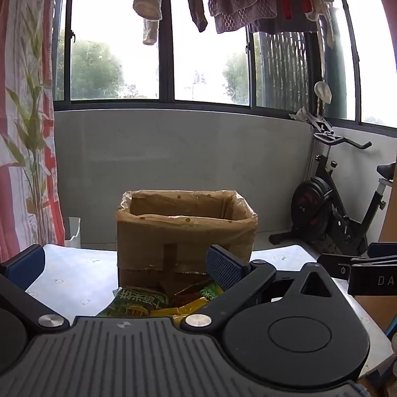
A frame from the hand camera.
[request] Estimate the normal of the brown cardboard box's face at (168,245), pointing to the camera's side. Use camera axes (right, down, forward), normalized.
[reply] [0.12, 0.30, -0.95]
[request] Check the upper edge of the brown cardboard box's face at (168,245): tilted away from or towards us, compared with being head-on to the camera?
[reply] Towards
